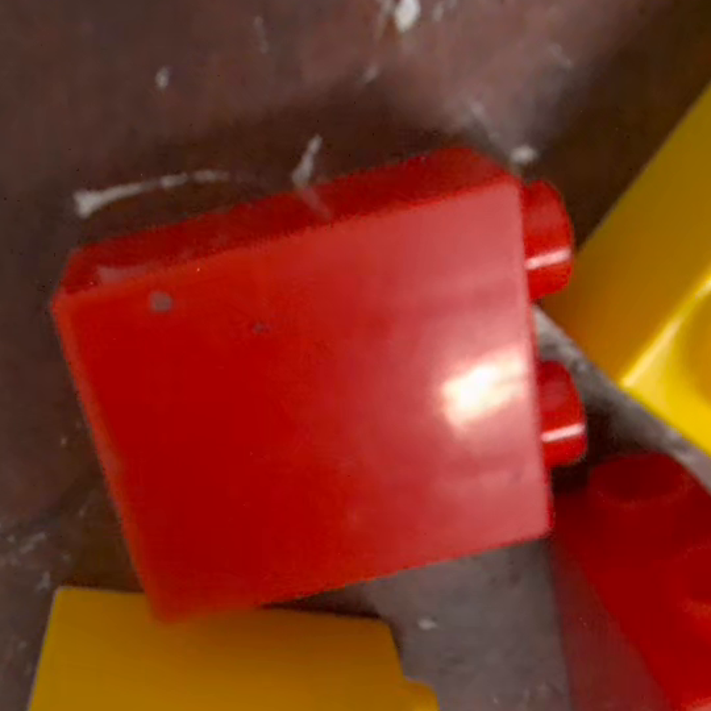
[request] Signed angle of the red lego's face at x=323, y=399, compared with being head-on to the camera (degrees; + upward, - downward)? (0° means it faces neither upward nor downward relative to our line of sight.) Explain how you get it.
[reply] Normal (right, down, forward): (0.15, 0.33, -0.93)
Result: -22
